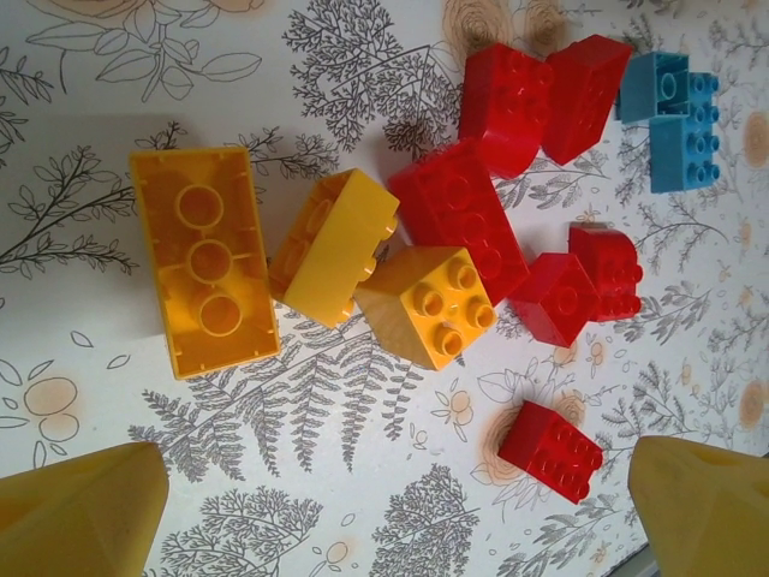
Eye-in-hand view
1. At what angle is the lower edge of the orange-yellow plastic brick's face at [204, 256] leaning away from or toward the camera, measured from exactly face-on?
1 deg away from the camera
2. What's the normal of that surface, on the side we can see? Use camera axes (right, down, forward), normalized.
x=0.44, y=0.09, z=-0.89
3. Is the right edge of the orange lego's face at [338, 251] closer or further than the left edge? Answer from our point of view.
further
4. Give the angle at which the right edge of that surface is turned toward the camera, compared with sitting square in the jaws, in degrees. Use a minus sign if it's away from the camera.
-30
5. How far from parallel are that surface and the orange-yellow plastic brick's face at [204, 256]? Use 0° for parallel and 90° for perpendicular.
3 deg
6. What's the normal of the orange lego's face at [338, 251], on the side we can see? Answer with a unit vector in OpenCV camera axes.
x=0.49, y=0.08, z=-0.87
